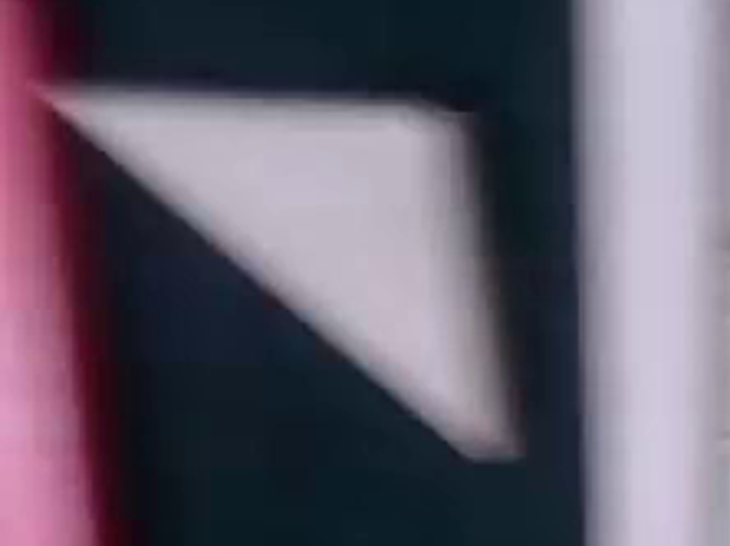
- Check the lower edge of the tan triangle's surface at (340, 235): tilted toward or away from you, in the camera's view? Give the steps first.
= Normal (right, down, forward): (-0.36, 0.24, -0.90)
Result: Away.
